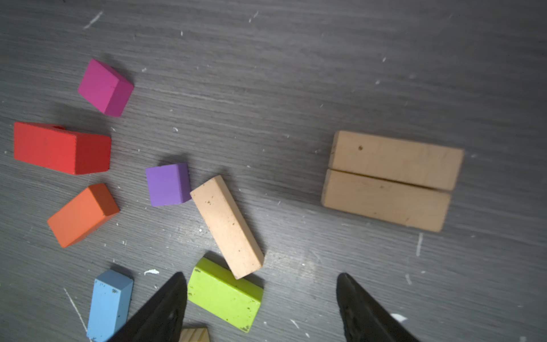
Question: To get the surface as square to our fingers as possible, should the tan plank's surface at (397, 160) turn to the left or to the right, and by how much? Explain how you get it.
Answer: Normal (right, down, forward): (-0.11, 0.08, -0.99)
Fingers: (-0.06, -0.45, 0.89)
Result: turn it 11 degrees right

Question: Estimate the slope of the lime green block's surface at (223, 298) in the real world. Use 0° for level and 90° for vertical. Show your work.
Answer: Normal (right, down, forward): (-0.12, 0.09, -0.99)
Up: (-0.11, 0.11, -0.99)
Result: 1 degree

